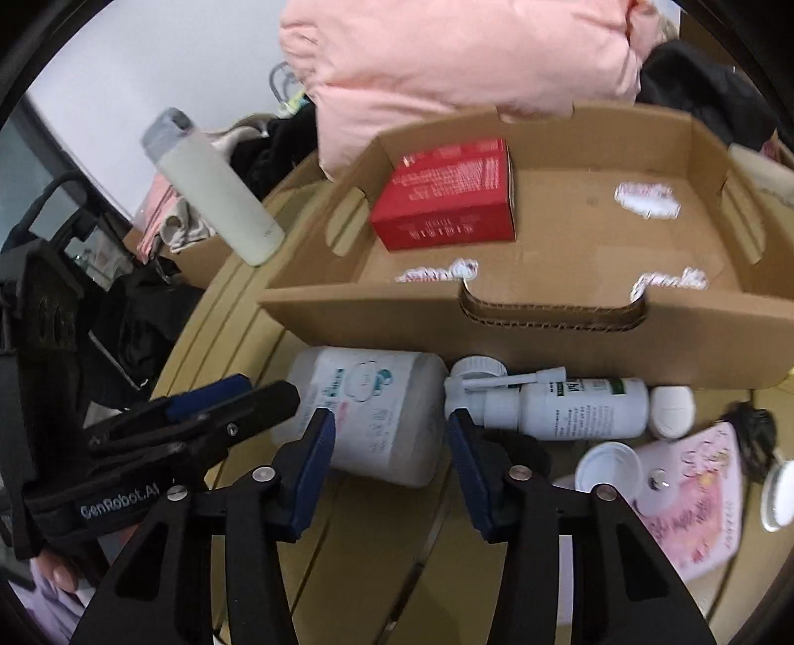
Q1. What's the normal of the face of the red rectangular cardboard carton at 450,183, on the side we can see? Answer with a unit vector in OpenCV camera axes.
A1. (-0.40, -0.52, -0.75)

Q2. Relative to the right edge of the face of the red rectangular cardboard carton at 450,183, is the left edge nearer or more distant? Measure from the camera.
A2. More distant.

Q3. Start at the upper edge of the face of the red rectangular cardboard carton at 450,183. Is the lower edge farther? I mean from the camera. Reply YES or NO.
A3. NO

